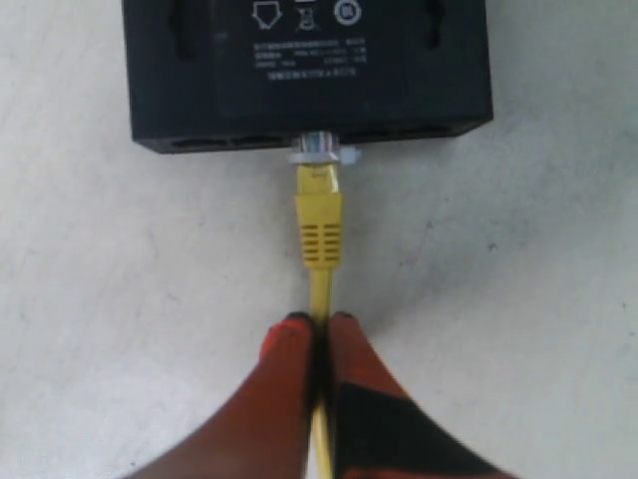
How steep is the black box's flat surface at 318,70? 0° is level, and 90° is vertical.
4 deg
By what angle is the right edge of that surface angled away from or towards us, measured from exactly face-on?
3 deg away from us
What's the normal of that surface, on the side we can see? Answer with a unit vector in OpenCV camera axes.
[0.05, 0.11, -0.99]
